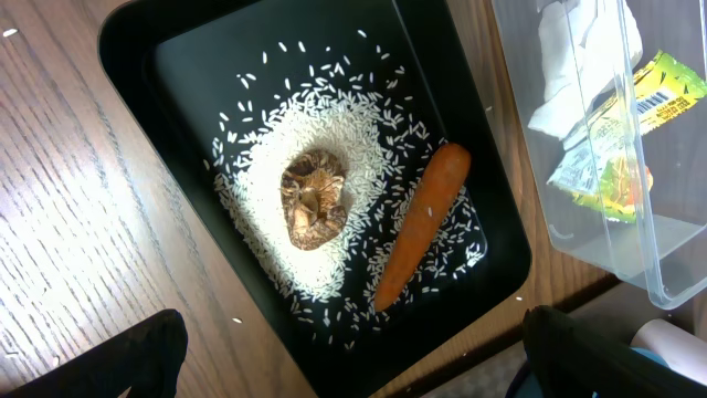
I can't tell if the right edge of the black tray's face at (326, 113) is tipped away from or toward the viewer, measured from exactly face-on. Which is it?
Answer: Away.
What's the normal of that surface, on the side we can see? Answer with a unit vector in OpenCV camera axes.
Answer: x=0.31, y=0.17, z=-0.93
